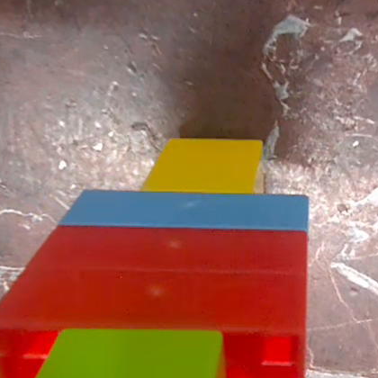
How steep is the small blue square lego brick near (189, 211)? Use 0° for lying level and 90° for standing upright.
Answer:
3 degrees
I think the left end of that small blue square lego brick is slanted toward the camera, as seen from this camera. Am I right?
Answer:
nope
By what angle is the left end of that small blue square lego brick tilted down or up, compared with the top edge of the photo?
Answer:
up by 1 degree
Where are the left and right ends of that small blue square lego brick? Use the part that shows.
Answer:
(61, 209) and (309, 212)
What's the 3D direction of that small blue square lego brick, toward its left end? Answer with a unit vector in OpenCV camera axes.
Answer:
[-0.99, -0.01, 0.15]
